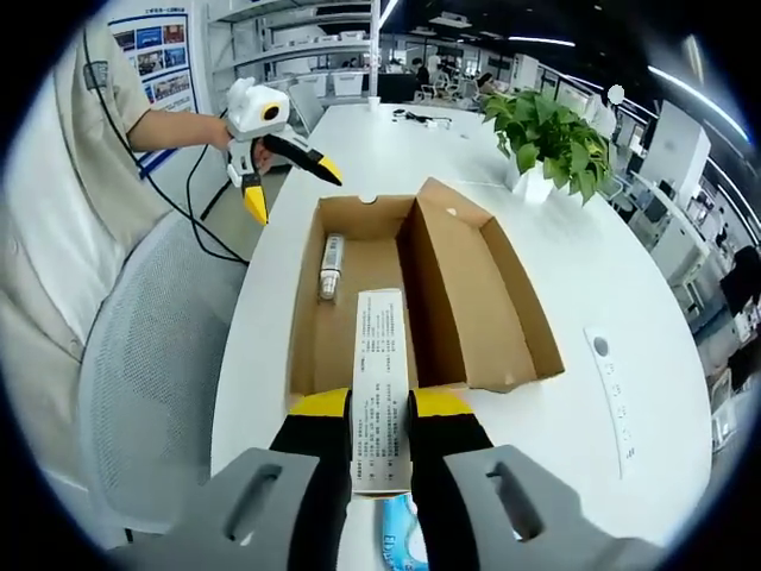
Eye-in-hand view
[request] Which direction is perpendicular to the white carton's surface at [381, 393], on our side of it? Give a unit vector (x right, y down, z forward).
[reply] x=-0.01, y=-0.65, z=-0.76
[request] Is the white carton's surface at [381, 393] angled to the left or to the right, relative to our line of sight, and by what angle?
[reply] 0 degrees
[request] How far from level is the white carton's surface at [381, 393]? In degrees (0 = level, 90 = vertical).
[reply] 3 degrees
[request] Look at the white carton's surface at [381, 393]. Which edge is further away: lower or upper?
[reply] the upper edge
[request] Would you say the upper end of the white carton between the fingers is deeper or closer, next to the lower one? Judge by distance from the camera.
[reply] deeper
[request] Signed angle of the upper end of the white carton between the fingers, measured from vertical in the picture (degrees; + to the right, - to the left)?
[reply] 0
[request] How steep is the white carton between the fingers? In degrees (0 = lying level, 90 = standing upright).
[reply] 1 degree
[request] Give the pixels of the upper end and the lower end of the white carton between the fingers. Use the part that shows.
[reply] [381, 288] and [381, 495]
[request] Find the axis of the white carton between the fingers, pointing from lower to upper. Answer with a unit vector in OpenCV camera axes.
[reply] x=0.01, y=-0.77, z=0.64
